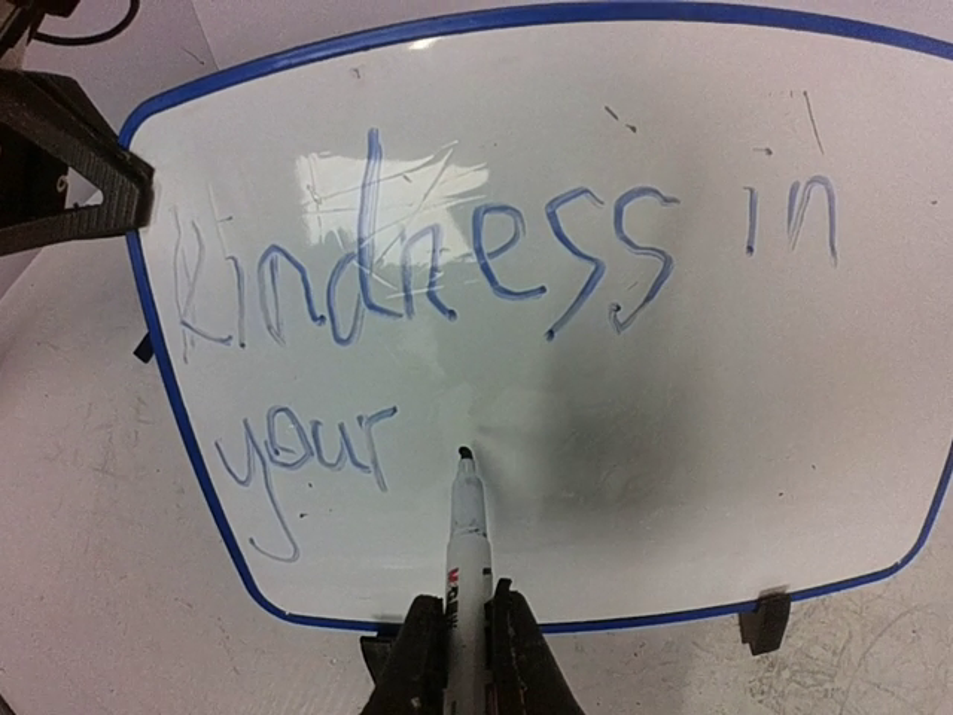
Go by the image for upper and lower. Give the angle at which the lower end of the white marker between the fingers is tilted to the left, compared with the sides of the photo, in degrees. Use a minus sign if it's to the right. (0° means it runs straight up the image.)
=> 1
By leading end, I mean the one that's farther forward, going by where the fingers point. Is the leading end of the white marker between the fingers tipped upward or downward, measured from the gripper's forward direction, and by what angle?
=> 7 deg down
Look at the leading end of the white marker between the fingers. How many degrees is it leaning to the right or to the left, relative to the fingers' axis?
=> 1 deg right
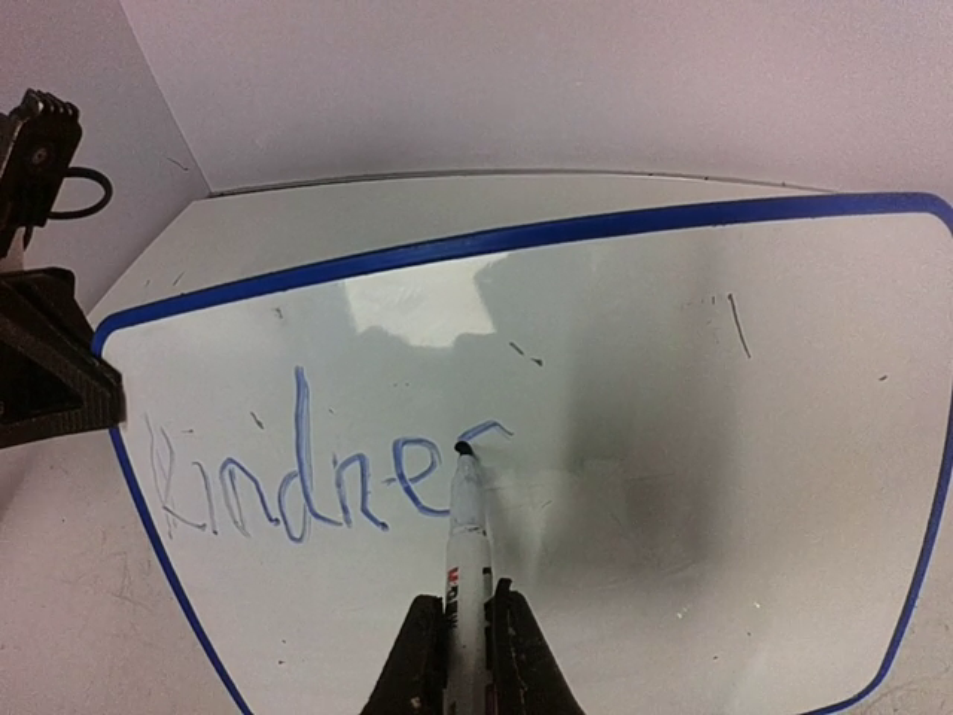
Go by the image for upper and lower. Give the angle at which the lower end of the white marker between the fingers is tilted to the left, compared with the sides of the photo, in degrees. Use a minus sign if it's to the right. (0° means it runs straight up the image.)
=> 0
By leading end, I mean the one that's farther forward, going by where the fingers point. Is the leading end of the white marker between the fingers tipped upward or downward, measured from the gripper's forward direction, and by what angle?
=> 14 deg down
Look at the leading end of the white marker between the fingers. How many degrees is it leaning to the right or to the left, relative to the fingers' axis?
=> 1 deg right
